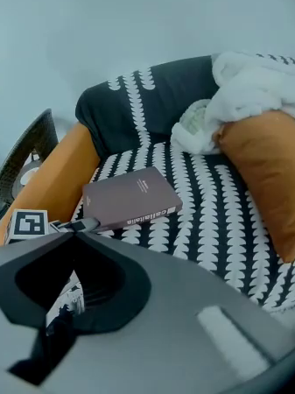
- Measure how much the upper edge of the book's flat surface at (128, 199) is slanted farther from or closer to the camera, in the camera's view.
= 37° farther
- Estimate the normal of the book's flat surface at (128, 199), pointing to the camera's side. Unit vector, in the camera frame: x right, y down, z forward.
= [-0.05, -0.61, -0.79]
